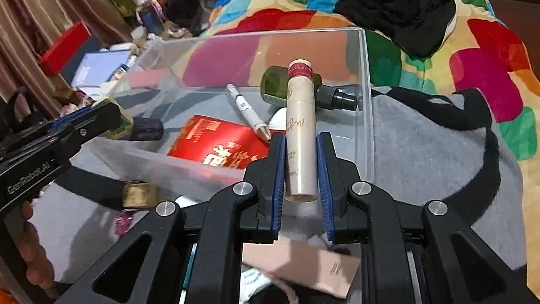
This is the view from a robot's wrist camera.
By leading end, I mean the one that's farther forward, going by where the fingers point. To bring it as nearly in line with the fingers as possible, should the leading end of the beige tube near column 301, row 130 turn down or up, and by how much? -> turn it 31° down
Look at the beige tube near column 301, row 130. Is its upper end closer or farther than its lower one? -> farther
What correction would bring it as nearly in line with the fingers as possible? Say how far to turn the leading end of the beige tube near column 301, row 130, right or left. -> turn it 1° left
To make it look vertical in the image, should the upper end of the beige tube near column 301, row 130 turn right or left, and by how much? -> 0°
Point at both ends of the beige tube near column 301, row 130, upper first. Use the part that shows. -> column 301, row 59 and column 301, row 201
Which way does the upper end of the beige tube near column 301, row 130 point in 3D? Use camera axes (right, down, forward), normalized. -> (0.08, -0.88, 0.47)
